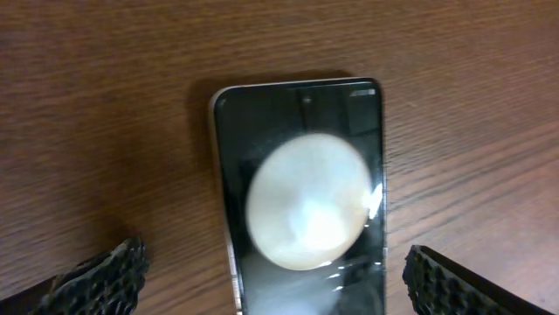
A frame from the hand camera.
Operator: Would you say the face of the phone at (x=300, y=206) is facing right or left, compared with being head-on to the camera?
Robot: right
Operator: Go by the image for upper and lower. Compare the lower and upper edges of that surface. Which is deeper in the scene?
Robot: lower
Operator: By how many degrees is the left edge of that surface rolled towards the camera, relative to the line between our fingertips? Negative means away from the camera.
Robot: 21
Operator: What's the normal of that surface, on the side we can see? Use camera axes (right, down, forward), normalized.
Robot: x=0.36, y=0.16, z=-0.92
